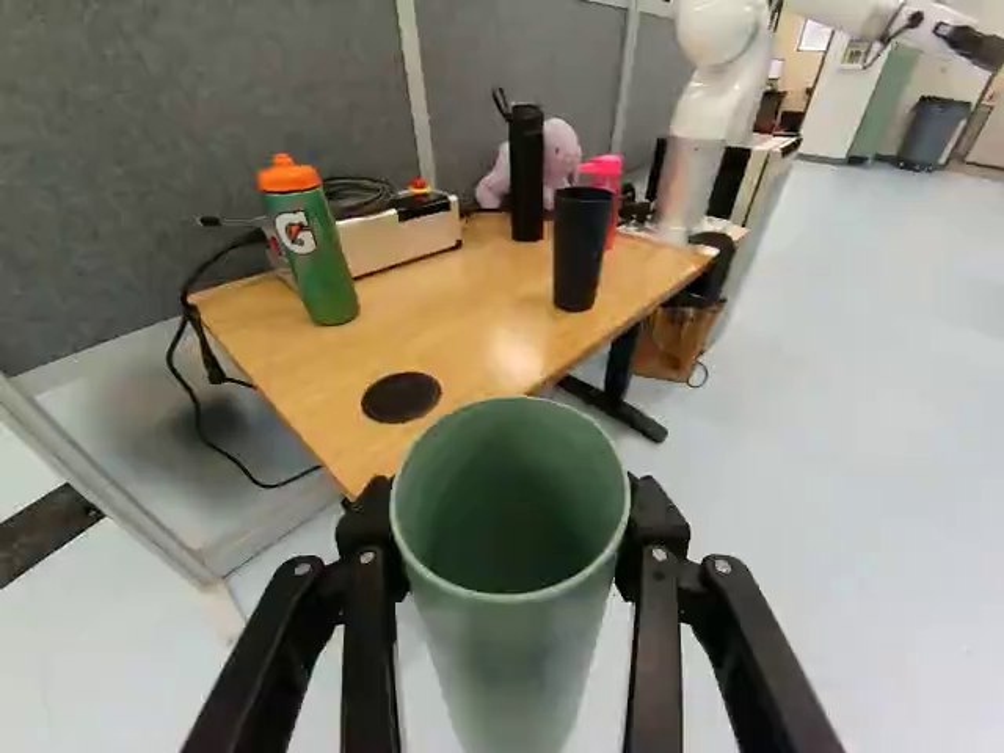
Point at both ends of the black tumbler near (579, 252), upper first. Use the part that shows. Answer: (586, 187) and (572, 311)
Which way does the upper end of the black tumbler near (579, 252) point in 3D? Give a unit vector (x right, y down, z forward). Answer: x=-0.02, y=-0.75, z=-0.66
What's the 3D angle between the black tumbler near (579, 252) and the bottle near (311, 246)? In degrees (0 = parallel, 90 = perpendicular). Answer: 4°
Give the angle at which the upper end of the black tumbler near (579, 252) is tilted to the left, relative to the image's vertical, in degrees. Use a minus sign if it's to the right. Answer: -7
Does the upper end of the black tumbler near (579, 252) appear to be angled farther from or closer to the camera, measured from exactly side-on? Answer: closer
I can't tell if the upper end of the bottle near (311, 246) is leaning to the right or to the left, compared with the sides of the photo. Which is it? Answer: left
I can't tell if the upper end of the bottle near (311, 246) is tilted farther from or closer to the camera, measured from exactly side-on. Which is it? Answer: closer
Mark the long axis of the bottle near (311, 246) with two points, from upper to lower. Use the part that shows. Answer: (278, 154) and (340, 324)
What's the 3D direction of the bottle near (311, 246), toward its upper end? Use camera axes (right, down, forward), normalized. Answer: x=-0.06, y=-0.80, z=-0.60
